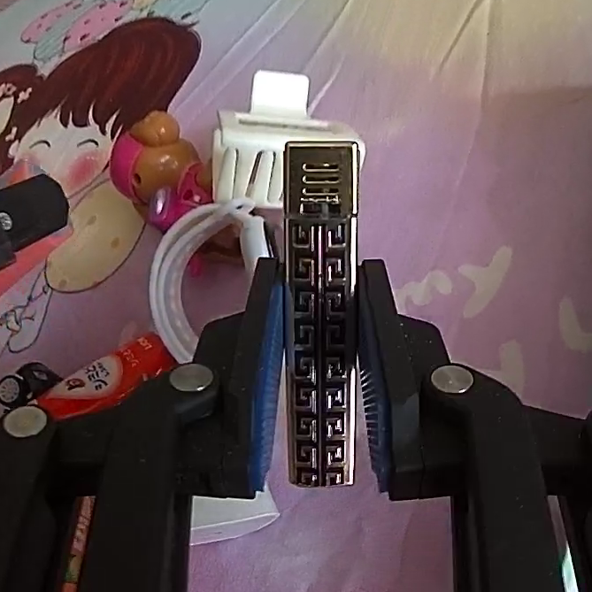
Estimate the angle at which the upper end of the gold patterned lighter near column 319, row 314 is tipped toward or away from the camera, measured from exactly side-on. 14 degrees toward
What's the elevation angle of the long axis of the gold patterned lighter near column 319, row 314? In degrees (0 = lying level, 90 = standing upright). 33 degrees
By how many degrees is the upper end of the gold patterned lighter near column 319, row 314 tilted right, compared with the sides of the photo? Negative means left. -1
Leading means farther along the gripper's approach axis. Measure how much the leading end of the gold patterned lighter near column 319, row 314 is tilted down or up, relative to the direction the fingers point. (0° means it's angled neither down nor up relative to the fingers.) 68 degrees up
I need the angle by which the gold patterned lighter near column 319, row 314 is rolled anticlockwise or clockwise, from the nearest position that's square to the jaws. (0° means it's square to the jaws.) 1 degree anticlockwise
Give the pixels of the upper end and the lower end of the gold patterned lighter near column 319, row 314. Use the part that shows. column 316, row 141 and column 322, row 486
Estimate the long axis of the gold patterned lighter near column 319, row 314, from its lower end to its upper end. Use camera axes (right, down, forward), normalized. (-0.02, -0.98, -0.18)
